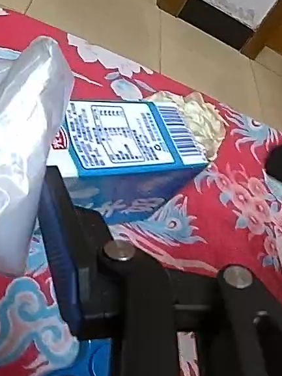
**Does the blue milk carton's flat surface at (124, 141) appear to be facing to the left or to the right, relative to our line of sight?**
right

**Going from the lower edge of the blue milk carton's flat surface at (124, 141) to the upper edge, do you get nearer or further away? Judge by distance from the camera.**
further away

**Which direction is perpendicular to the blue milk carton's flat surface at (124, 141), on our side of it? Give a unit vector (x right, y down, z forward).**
x=0.49, y=-0.49, z=-0.72

